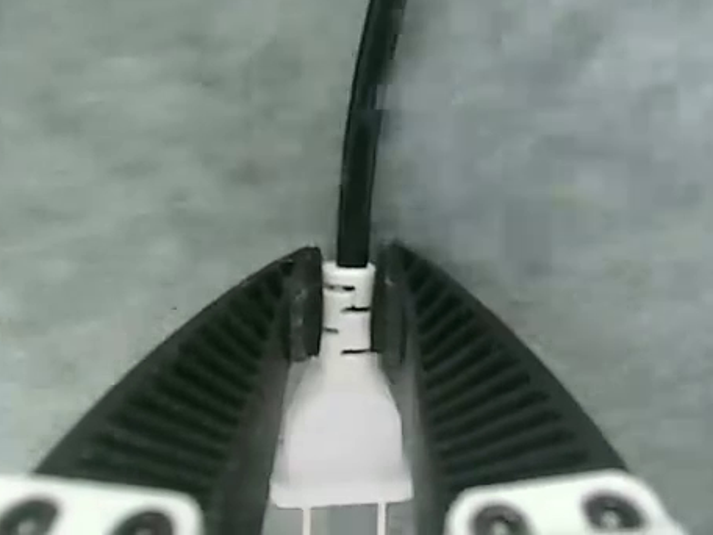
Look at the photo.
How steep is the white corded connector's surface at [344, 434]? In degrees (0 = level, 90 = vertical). 37 degrees
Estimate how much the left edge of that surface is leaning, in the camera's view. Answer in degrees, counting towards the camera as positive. 0
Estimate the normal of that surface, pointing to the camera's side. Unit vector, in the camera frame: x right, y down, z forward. x=0.01, y=-0.05, z=-1.00
